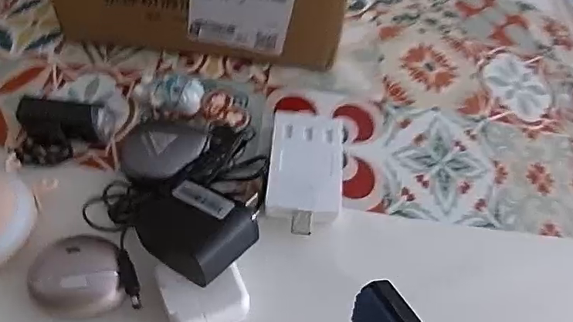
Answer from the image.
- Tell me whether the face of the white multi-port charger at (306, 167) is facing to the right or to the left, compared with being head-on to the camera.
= right
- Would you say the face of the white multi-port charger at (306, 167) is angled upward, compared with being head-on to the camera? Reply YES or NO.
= YES
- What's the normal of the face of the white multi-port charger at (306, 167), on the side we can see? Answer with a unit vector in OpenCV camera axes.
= (0.12, -0.56, -0.82)
